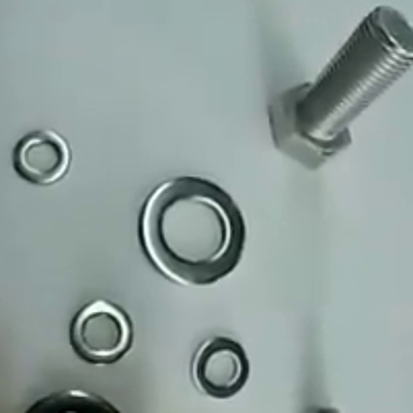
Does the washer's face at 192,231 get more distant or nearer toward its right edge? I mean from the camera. more distant
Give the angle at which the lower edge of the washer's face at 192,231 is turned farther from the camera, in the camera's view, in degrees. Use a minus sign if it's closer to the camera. -16
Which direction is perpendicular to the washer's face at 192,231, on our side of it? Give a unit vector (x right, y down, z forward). (0.31, -0.32, -0.89)
